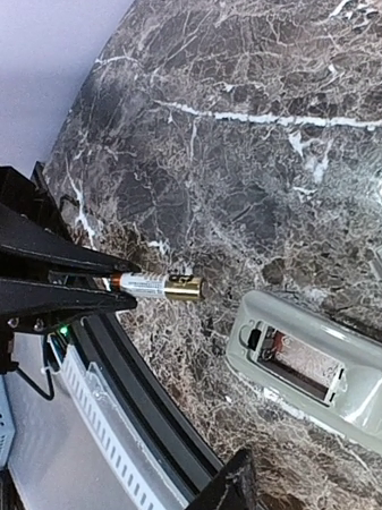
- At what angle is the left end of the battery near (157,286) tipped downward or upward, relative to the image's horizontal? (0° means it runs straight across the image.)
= Upward by 5°
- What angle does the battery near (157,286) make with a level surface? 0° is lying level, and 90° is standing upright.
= 25°
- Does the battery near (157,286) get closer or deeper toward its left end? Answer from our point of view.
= Deeper
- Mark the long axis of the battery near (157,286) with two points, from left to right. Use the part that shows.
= (110,282) and (204,290)
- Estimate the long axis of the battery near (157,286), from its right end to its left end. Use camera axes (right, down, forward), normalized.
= (-0.91, -0.05, 0.41)
